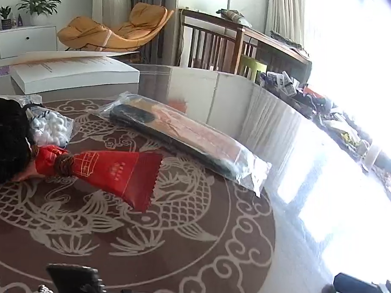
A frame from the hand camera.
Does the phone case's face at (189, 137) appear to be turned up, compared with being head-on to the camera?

yes

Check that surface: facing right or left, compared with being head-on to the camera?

right

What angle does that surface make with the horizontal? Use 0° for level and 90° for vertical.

1°

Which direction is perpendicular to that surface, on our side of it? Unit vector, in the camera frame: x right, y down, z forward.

x=0.30, y=-0.84, z=-0.45

